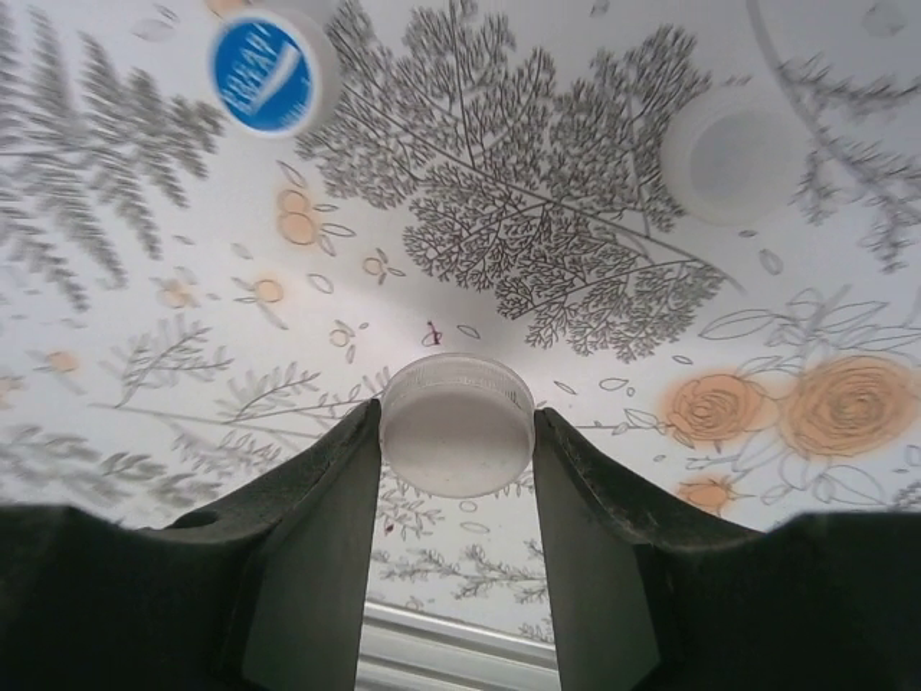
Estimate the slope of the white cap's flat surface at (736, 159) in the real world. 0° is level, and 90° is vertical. 0 deg
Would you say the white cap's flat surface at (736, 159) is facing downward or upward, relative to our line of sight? downward
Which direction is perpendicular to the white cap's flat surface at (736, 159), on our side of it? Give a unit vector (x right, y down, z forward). (-0.11, 0.49, -0.87)
